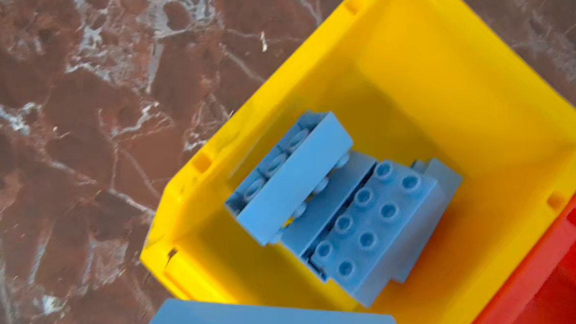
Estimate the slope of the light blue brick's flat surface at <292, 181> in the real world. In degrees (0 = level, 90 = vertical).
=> 18 deg
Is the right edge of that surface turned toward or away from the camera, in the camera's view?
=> Away
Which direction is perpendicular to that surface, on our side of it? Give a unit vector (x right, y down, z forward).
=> x=0.31, y=0.02, z=-0.95
